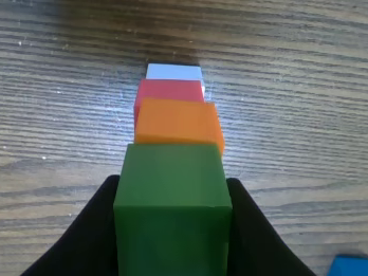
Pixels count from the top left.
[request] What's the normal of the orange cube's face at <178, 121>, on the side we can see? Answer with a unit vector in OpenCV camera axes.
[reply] (0.05, -0.77, -0.64)
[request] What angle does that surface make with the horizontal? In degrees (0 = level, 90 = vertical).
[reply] 81°
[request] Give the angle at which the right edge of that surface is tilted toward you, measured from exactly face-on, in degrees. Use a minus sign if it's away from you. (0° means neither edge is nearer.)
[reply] -4
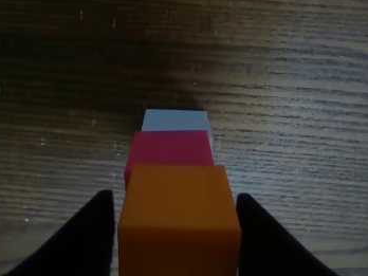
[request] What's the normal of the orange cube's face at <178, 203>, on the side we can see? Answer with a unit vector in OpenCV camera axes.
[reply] (0.07, -0.84, -0.54)
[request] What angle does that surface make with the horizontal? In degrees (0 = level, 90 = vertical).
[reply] 82°
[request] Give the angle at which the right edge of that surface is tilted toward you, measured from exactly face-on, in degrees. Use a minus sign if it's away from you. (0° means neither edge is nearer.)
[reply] -5
